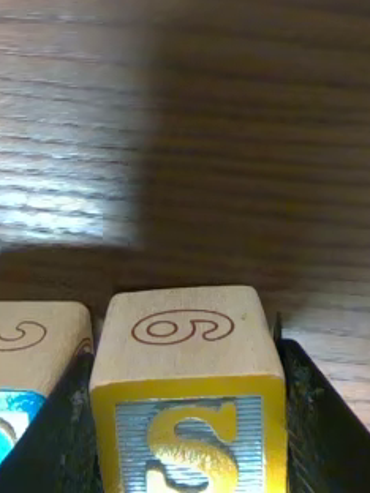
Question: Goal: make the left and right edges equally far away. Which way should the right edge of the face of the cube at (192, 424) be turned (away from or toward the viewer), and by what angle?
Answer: turn it 2 deg toward the viewer

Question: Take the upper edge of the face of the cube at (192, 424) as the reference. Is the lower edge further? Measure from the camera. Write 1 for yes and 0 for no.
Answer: 1

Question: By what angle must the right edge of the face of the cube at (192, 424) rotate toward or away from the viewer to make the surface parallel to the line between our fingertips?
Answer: 0 deg

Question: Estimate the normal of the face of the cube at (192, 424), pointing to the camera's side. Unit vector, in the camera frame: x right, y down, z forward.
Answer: [0.02, 0.32, -0.95]

